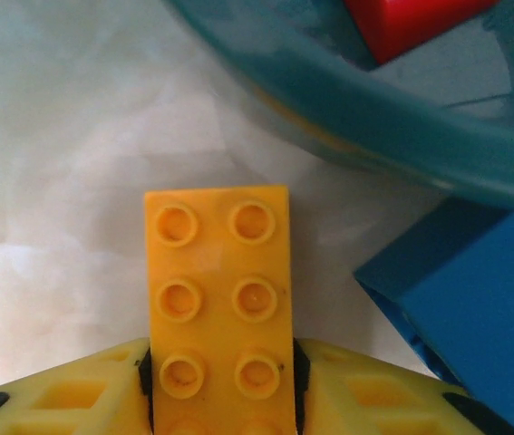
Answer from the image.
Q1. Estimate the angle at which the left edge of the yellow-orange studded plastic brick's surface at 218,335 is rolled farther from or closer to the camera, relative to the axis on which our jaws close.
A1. farther from the camera by 4°

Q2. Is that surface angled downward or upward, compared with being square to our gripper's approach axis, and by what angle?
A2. upward by 25°

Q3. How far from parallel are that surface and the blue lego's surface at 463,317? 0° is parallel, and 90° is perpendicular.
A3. 4°

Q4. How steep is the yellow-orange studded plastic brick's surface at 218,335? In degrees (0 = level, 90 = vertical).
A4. 1°

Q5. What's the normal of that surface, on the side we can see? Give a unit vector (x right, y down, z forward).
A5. [0.02, 0.00, -1.00]

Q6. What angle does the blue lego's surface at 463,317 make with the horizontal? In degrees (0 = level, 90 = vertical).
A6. 2°

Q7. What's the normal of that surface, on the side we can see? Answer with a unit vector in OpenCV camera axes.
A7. [-0.04, -0.02, -1.00]

